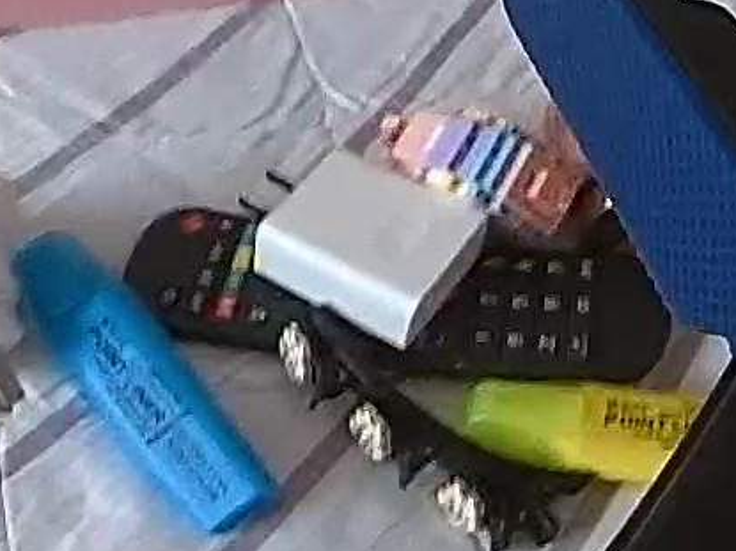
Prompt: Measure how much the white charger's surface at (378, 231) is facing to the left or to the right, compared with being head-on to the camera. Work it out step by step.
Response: Normal (right, down, forward): [0.06, -0.54, -0.84]
Result: 5° right

